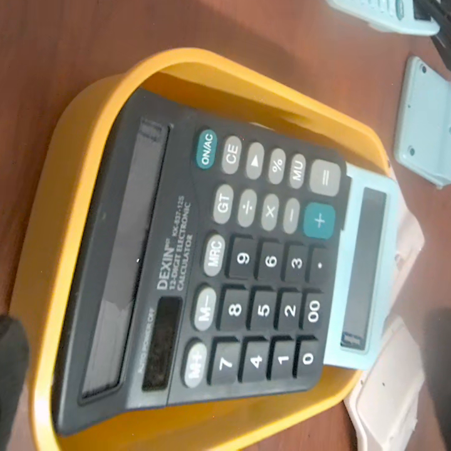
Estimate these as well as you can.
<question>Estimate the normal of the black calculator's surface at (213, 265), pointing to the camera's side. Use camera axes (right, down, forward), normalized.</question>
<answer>(0.57, 0.23, -0.79)</answer>
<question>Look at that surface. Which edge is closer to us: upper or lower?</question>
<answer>Upper.</answer>
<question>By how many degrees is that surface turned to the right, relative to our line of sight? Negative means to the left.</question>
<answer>35</answer>
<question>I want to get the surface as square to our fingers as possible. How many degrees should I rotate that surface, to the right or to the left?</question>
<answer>Turn it 38 deg left.</answer>
